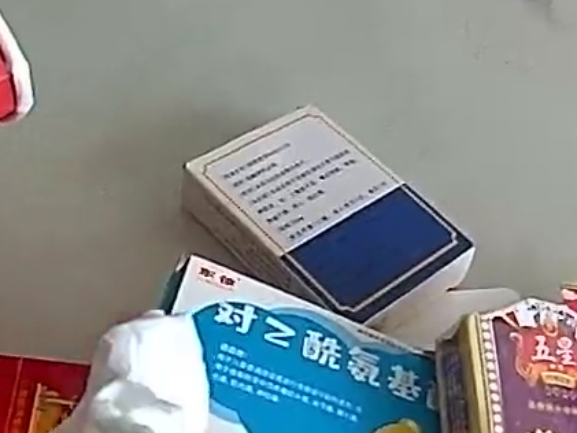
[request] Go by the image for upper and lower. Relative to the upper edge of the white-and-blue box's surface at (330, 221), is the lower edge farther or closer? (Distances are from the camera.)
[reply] closer
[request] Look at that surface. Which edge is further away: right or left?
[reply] the right edge
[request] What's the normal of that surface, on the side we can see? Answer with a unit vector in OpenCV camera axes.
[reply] (0.13, -0.66, -0.74)
